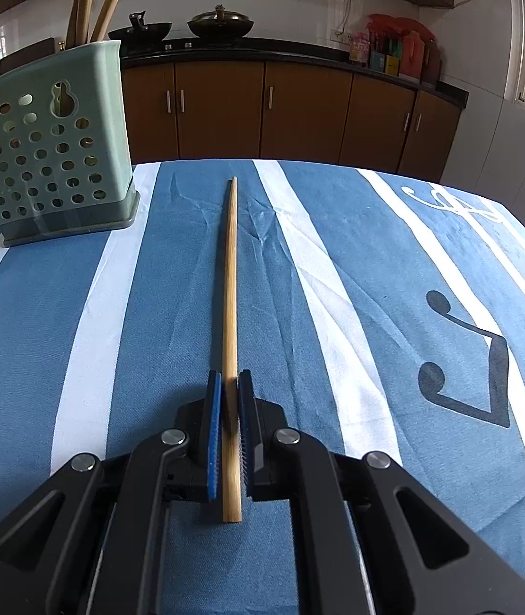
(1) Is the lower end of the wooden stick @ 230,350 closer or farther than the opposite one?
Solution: closer
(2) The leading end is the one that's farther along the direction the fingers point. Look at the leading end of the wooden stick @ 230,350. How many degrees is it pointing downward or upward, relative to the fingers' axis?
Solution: up by 34°
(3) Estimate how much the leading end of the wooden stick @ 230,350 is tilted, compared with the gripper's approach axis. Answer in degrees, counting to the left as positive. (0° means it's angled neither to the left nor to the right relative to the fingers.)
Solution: 0
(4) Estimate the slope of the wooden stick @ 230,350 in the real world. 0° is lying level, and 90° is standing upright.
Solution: 1°
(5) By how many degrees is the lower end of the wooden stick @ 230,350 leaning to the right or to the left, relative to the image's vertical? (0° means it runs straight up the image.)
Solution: 0°
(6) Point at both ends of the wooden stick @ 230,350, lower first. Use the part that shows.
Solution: 230,522 and 231,177
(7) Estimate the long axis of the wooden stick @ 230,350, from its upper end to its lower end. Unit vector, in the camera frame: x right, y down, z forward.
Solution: x=0.07, y=0.75, z=-0.66
